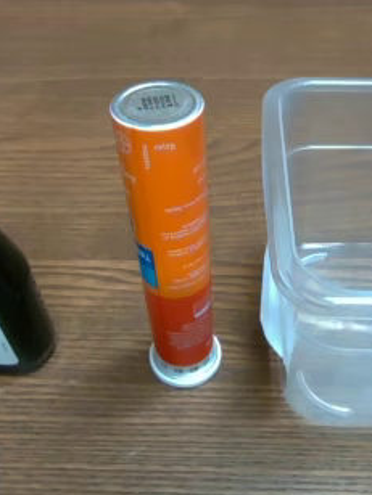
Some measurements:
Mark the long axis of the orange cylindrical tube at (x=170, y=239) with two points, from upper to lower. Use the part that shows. (x=150, y=82) and (x=188, y=387)
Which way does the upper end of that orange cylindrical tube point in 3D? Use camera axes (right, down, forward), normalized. x=-0.07, y=-0.72, z=-0.69
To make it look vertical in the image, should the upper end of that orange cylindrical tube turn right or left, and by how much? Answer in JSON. {"turn": "right", "degrees": 7}
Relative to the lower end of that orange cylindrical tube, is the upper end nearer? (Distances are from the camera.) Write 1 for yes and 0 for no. 1
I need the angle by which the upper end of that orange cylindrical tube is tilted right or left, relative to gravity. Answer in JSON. {"direction": "none", "degrees": 0}
